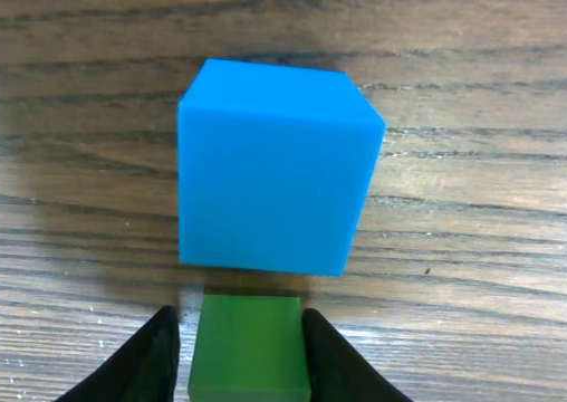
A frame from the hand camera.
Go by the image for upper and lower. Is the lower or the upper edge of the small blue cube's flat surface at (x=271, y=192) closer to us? Upper
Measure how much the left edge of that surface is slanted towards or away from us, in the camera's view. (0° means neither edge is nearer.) Towards by 1 degree
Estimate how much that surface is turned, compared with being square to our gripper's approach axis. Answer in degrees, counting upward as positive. -2
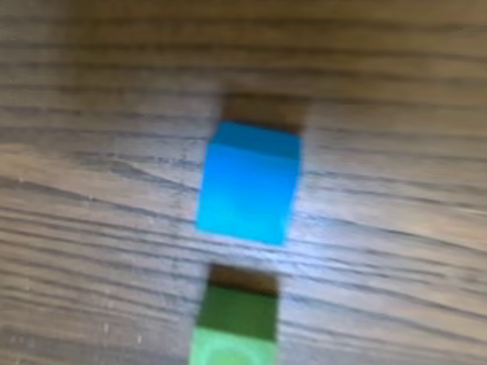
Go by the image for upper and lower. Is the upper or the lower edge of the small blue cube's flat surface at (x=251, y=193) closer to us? Upper
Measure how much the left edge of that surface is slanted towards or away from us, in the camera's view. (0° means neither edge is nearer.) Away by 6 degrees
